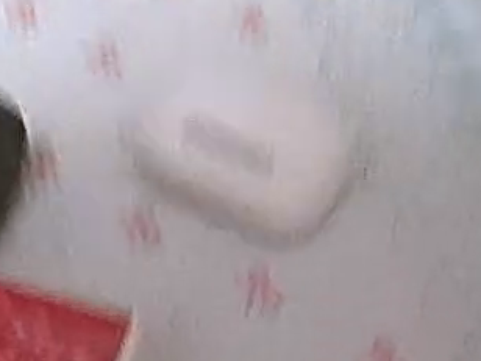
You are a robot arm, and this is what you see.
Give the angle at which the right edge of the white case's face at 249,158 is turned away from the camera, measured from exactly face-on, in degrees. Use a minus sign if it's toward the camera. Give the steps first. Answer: Normal (right, down, forward): x=0.05, y=-0.56, z=-0.83
Result: 4
